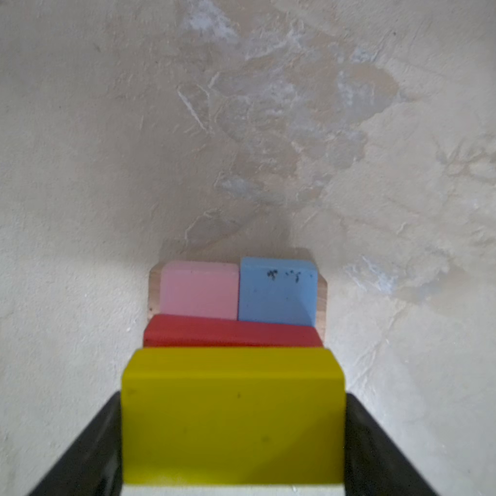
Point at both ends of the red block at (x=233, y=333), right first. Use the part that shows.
(x=322, y=338) and (x=144, y=328)
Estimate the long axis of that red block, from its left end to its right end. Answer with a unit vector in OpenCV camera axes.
x=1.00, y=0.05, z=0.05
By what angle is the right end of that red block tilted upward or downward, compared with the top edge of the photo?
3° down
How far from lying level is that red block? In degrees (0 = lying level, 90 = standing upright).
1°
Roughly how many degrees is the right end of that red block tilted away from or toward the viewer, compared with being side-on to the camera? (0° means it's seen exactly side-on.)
1° away
